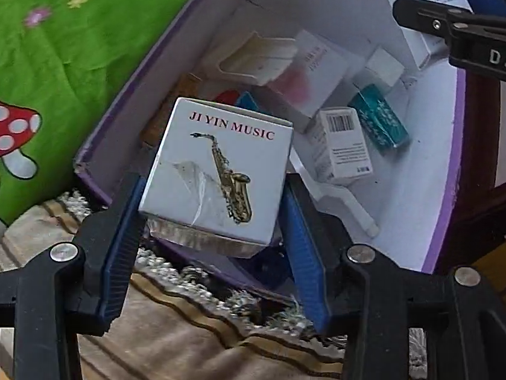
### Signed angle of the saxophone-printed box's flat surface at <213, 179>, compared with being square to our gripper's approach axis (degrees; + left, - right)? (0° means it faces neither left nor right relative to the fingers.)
-6

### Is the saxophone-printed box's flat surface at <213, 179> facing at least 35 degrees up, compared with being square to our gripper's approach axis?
Yes

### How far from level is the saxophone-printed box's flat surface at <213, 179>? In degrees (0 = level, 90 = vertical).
2 degrees

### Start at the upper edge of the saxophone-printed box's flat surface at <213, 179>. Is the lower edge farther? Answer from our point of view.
No

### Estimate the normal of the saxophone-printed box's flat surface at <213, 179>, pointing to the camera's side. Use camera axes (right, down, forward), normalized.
(0.19, -0.22, -0.96)

